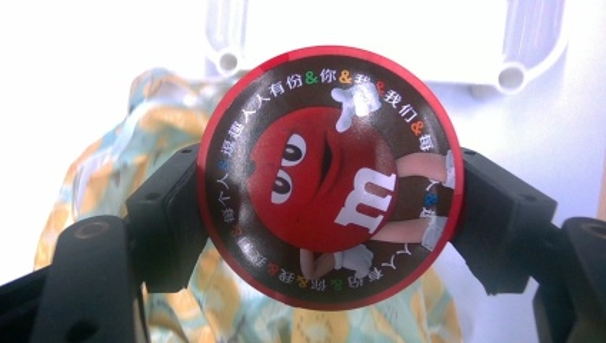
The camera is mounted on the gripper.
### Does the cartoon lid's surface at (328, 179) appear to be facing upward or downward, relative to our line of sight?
down

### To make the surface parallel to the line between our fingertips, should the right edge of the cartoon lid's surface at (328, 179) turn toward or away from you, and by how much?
turn it away from me by 6°

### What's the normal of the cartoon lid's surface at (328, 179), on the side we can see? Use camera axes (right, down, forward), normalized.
x=-0.11, y=0.17, z=-0.98

